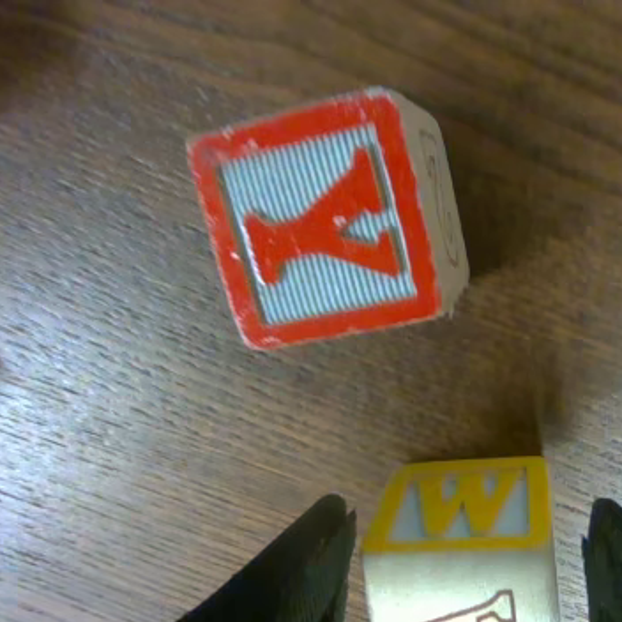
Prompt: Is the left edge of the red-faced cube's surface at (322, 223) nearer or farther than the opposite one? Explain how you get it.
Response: Normal (right, down, forward): x=-0.36, y=0.21, z=-0.91
Result: farther

